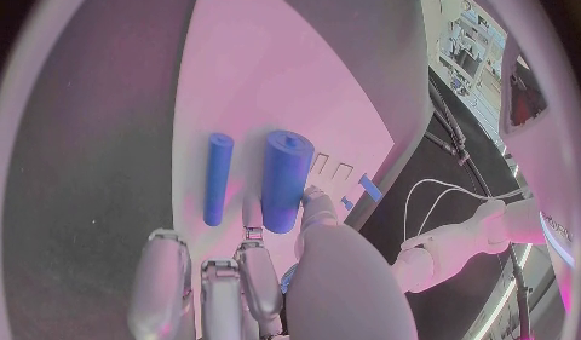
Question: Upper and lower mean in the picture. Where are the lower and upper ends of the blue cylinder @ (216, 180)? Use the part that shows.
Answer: (213, 226) and (221, 134)

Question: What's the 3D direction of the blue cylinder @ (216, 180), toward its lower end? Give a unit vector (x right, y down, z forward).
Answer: [-0.35, 0.88, 0.33]

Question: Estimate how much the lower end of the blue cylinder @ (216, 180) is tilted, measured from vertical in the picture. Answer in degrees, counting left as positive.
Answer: 6

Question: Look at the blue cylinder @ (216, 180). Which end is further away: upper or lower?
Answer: the lower end

